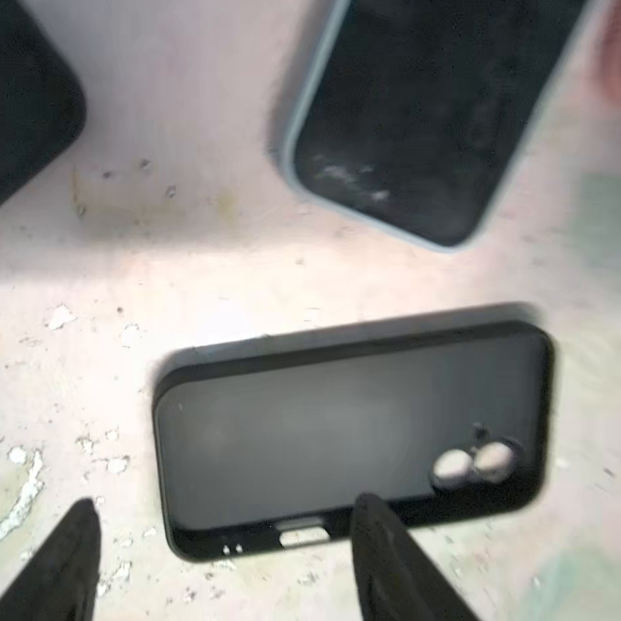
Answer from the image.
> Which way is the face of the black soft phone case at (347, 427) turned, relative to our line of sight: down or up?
Down.
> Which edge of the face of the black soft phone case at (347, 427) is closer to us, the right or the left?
Left.
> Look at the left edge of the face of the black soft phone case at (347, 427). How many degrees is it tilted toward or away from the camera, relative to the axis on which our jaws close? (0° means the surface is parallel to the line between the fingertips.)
7 degrees toward.
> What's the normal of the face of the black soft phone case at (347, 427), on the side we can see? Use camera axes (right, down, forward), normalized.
x=0.31, y=0.37, z=-0.87
